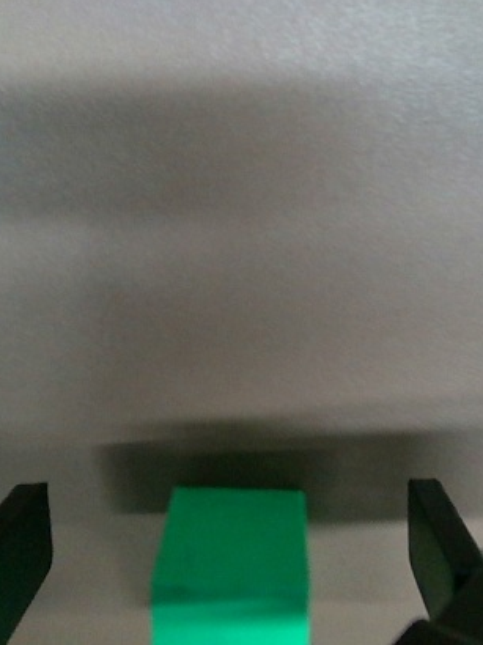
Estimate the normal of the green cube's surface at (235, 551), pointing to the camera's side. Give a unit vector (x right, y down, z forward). (0.02, -0.95, -0.32)
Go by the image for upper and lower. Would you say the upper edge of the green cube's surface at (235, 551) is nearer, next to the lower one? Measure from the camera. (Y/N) N
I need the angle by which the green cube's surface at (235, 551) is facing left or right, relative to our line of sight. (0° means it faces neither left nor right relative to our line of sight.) 1 deg right
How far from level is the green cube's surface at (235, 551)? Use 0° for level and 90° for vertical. 89 deg
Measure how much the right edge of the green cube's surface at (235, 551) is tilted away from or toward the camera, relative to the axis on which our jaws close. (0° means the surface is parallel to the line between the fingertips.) 2 deg away
